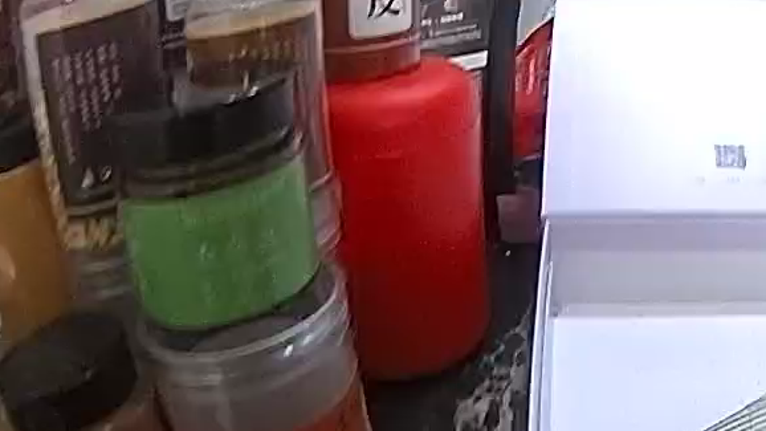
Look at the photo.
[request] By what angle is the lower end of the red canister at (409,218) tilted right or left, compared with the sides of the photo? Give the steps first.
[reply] Ends: lower (426,375); upper (401,60)
Result: Right by 5 degrees.
